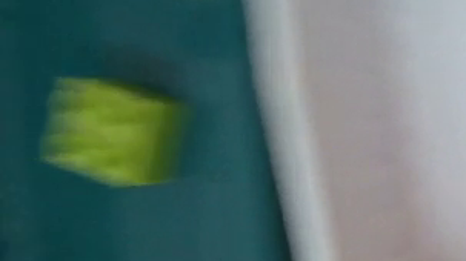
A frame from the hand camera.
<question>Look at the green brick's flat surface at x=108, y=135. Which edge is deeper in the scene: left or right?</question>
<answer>left</answer>
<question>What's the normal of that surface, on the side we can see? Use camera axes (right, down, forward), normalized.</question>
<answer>x=-0.54, y=0.01, z=-0.84</answer>
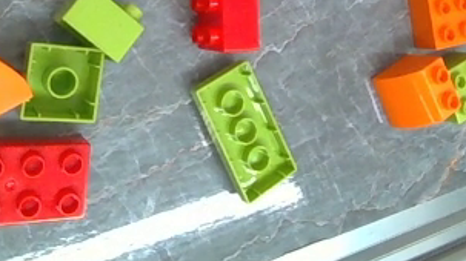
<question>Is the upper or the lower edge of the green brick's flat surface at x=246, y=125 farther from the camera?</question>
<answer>lower</answer>
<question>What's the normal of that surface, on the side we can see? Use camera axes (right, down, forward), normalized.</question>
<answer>x=0.42, y=0.17, z=-0.89</answer>
